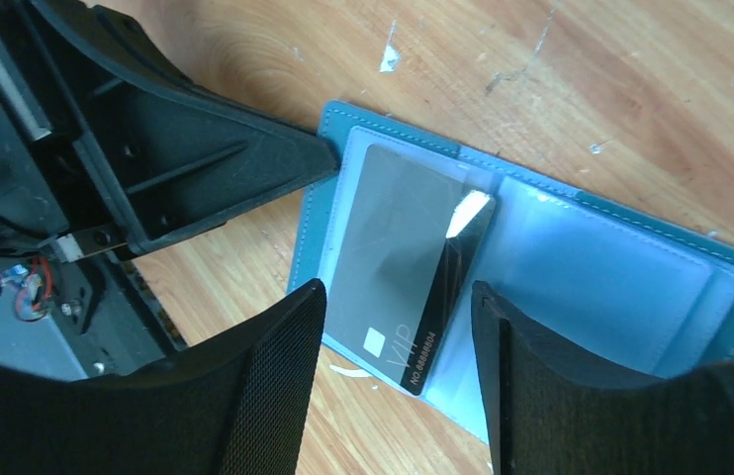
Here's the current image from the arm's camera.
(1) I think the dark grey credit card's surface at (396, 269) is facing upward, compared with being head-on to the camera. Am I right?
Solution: No.
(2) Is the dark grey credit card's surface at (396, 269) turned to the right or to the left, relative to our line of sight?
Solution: To the left.
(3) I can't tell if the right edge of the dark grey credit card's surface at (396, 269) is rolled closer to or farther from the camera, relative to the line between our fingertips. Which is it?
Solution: Closer to the camera.
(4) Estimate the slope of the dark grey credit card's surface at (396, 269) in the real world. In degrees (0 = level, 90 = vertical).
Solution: 3°.
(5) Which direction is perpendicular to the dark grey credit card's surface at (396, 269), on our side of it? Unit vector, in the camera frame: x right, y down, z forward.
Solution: (-0.57, 0.16, -0.80)
